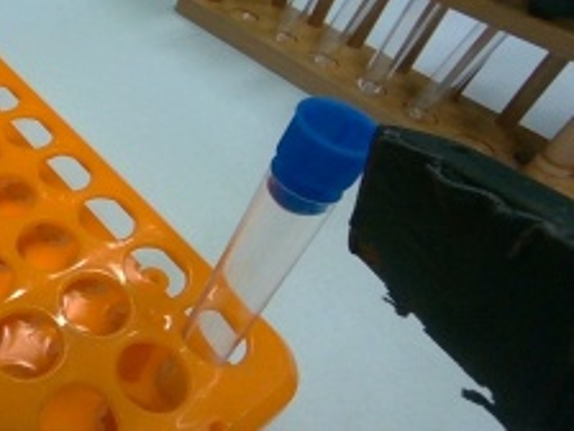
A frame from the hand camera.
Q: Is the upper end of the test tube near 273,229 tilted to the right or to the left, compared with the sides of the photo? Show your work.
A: Ends: upper 346,105; lower 202,350
Result: right
